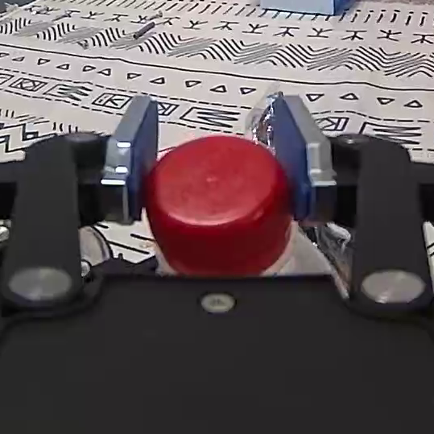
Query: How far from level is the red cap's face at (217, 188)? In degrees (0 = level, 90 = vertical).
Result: 16 deg.
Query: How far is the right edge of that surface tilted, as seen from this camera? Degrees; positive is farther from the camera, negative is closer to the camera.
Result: -5
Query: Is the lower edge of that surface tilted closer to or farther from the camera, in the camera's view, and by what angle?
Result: 39 deg closer.
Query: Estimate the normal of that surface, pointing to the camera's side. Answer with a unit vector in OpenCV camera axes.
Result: (-0.07, -0.58, -0.81)
